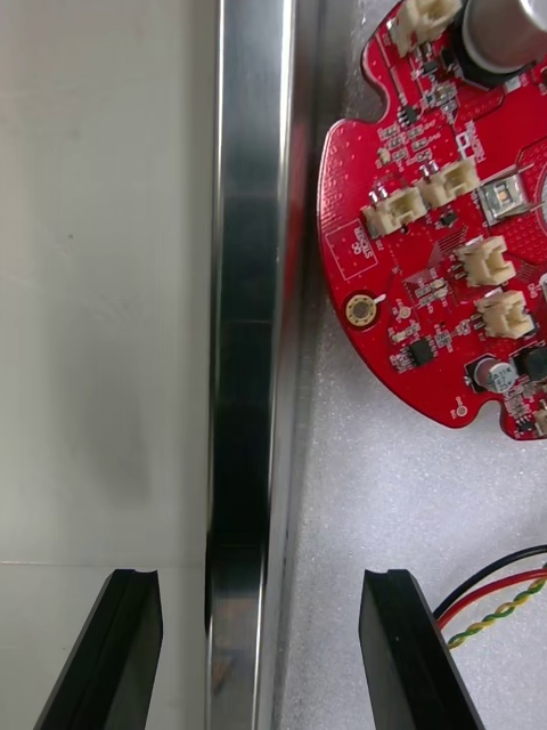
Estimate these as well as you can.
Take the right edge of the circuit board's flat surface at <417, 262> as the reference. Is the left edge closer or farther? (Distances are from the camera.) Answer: Closer
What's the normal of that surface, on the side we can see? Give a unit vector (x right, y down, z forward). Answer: x=0.12, y=0.21, z=-0.97
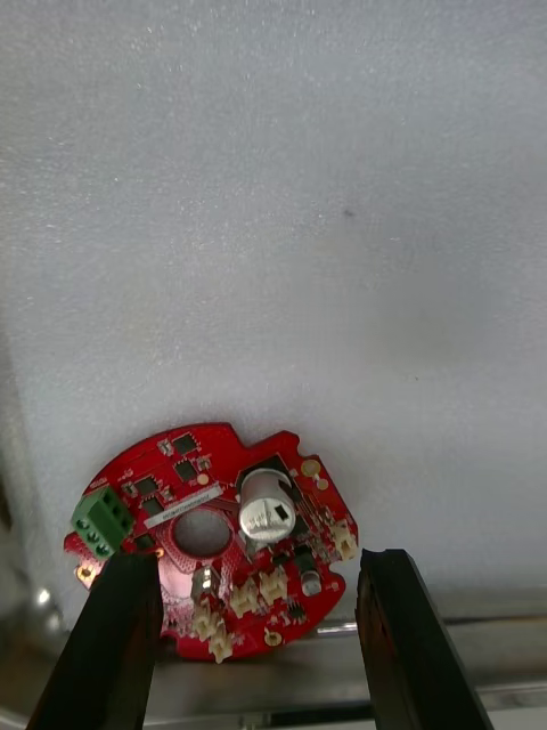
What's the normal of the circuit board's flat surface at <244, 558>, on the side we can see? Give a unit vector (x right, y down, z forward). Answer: x=0.03, y=0.29, z=-0.96
